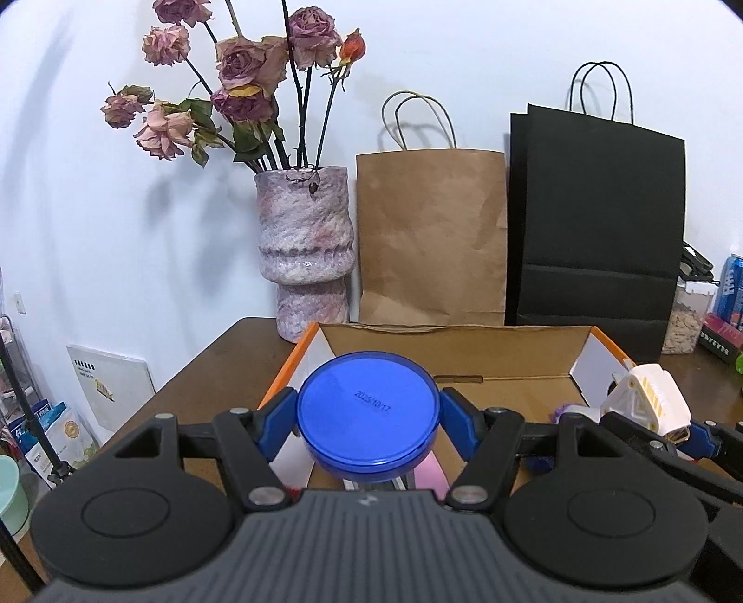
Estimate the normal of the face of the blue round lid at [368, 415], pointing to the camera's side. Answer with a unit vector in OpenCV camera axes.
x=-0.09, y=-0.79, z=-0.61
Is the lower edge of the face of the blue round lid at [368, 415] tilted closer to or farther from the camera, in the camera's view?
Closer to the camera.
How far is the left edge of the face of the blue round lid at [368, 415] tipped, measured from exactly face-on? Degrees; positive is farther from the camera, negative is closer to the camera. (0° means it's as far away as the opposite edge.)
7
